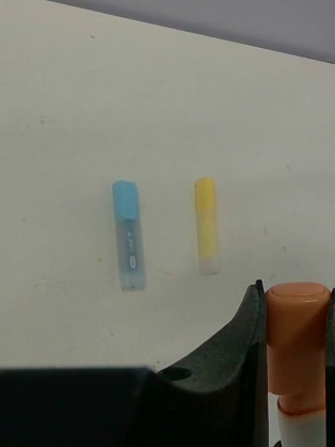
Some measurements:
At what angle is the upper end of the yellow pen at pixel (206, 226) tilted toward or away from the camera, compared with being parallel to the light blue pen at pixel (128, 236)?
0 degrees
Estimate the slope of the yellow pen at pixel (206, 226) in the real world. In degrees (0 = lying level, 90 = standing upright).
4 degrees
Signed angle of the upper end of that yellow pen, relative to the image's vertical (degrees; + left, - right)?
3
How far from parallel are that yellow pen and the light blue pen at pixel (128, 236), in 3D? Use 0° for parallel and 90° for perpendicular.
3 degrees
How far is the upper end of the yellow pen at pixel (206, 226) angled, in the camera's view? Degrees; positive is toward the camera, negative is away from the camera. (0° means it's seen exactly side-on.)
-14
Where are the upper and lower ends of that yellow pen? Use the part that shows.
(203, 177) and (209, 273)
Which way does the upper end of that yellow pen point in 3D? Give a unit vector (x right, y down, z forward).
(-0.03, -0.97, 0.25)
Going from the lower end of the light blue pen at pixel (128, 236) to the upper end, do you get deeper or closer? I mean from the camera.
deeper
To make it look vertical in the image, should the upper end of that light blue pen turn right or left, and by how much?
turn it 5 degrees right
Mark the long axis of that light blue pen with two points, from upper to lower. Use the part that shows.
(123, 180) and (133, 290)
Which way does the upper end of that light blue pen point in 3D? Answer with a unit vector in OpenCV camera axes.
(-0.08, -0.96, 0.25)
